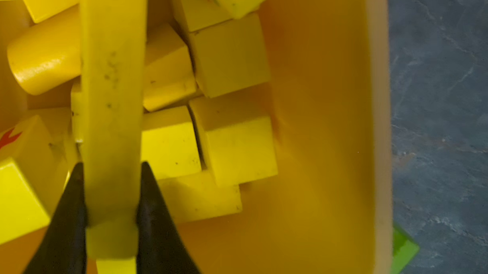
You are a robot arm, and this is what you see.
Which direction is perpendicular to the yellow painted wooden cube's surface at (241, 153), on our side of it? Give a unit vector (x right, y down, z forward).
x=0.36, y=0.55, z=-0.76

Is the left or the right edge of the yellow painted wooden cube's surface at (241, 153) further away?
the right edge

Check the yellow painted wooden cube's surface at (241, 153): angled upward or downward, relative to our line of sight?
downward

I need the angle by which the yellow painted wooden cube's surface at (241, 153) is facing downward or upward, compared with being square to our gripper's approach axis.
12° upward

